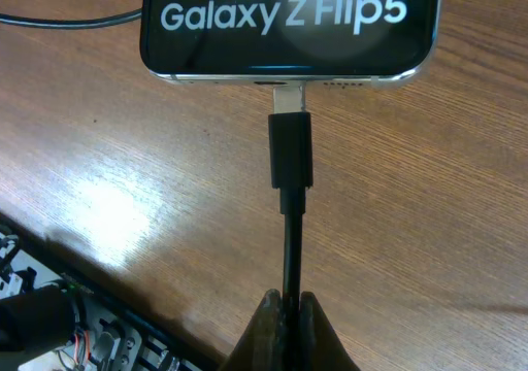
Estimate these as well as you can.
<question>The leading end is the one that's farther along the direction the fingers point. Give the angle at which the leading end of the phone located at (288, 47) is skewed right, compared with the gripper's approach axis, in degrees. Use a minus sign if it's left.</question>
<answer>-75</answer>
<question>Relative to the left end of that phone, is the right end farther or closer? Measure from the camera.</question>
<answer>Closer</answer>
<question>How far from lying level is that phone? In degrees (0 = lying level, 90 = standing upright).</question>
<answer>4 degrees</answer>
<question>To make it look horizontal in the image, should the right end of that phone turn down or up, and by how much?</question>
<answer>0 degrees</answer>
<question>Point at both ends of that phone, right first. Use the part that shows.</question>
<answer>(434, 49) and (140, 47)</answer>
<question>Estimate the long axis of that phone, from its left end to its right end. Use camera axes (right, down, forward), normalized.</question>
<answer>[0.94, 0.11, -0.32]</answer>
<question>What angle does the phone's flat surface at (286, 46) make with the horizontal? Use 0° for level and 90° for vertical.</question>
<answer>4 degrees</answer>
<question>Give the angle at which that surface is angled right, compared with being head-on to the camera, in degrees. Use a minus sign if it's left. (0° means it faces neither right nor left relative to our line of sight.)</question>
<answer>-16</answer>
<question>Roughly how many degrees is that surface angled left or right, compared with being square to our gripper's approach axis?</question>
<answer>15 degrees left</answer>
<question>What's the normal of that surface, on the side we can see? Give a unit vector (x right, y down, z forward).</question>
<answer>[-0.33, 0.05, -0.94]</answer>
